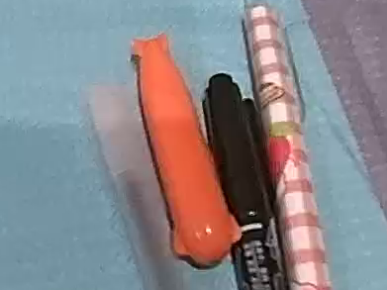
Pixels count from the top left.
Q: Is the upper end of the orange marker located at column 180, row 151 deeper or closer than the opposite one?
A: deeper
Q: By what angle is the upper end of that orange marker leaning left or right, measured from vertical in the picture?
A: 17° left
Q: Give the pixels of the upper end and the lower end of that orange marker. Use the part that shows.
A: column 146, row 36 and column 214, row 265
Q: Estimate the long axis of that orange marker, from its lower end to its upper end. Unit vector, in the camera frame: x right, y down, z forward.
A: (-0.26, -0.84, 0.47)
